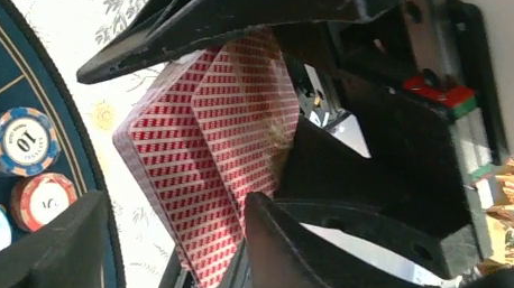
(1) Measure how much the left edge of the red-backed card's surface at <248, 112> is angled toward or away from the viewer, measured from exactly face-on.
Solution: Toward by 66°
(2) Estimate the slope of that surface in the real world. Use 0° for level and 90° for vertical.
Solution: 12°
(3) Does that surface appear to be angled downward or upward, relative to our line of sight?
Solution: Up
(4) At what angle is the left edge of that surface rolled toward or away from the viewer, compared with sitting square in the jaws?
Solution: Toward by 58°
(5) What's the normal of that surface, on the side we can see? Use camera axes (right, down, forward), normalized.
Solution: [0.92, -0.07, -0.39]
